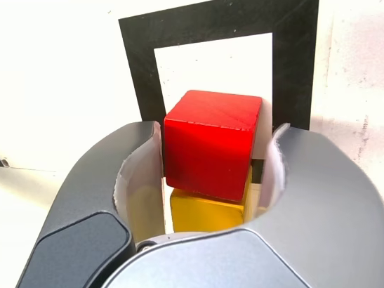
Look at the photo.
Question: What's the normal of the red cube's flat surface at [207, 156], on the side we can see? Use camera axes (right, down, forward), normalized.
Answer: (-0.26, 0.40, -0.88)

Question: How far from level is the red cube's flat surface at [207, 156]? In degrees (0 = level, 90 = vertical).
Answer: 6 degrees

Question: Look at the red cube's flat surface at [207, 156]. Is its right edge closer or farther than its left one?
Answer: closer

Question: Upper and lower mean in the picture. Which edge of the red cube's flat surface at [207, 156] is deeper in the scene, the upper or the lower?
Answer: lower

